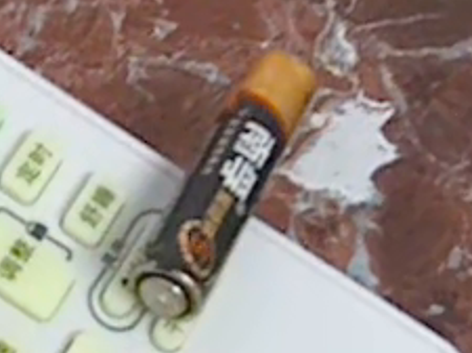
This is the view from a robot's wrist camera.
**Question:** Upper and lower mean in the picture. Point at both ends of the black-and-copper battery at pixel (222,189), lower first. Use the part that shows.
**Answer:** (151,315) and (296,57)

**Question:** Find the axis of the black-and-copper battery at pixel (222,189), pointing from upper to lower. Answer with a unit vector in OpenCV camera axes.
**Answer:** x=-0.37, y=0.66, z=-0.66

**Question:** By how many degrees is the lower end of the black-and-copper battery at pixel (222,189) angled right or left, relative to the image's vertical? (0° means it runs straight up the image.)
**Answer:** 29° left

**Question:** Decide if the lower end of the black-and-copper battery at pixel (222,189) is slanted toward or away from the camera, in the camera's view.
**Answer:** Toward

